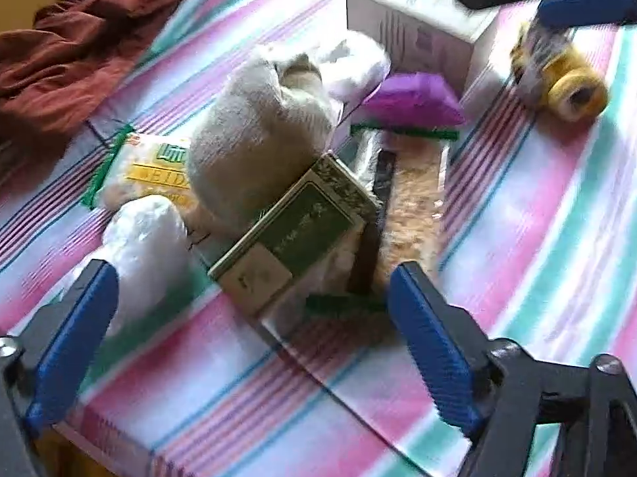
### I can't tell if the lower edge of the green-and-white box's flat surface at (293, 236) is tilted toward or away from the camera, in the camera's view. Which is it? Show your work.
Normal (right, down, forward): [0.02, 0.19, -0.98]
Result: away

